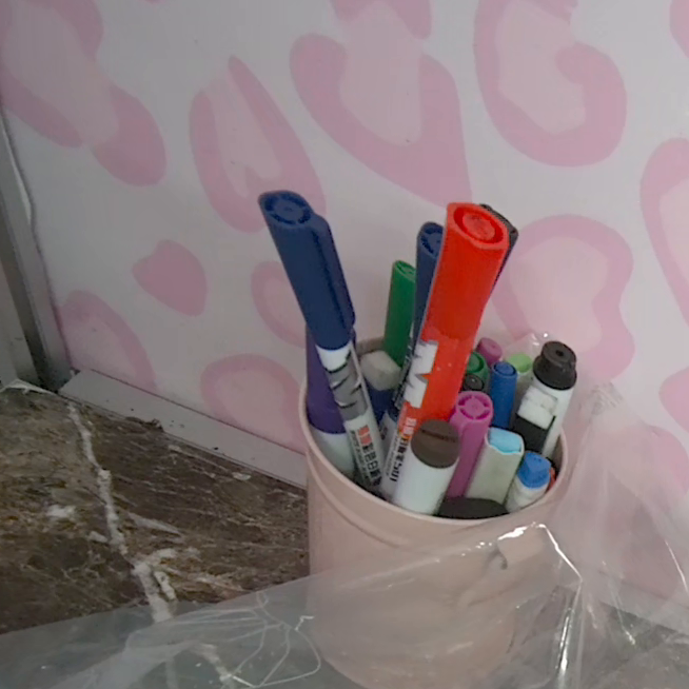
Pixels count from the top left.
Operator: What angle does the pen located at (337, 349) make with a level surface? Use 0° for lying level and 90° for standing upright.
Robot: 75 degrees
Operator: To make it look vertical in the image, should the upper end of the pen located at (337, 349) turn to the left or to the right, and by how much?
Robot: turn it right by 17 degrees
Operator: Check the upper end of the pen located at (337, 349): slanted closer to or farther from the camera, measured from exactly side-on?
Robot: closer
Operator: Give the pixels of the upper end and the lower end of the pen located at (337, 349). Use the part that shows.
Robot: (289, 190) and (379, 486)
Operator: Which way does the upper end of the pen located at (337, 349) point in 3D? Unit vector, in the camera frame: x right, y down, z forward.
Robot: [-0.15, -0.70, -0.70]
